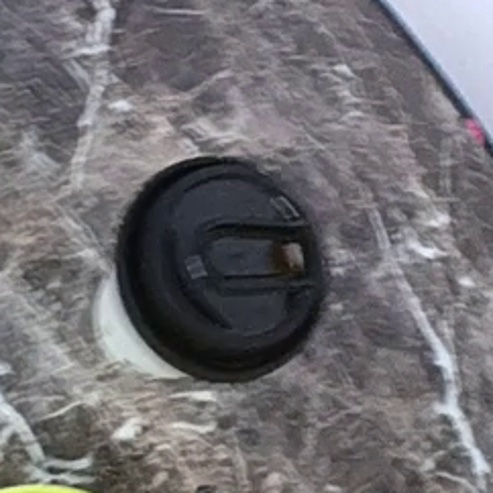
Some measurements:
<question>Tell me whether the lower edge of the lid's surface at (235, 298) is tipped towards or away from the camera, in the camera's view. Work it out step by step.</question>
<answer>Normal (right, down, forward): (0.38, -0.28, -0.88)
Result: Towards the camera.</answer>
